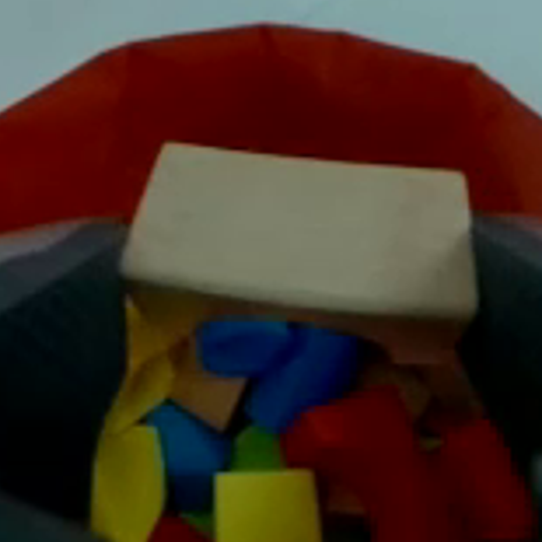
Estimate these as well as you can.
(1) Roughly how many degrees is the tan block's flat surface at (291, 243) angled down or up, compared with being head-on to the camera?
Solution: Up by 11°.
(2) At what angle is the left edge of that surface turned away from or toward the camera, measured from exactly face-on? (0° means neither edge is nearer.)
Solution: Away by 2°.
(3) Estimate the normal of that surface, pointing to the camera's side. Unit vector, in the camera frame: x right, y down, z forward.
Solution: (-0.06, -0.15, -0.99)
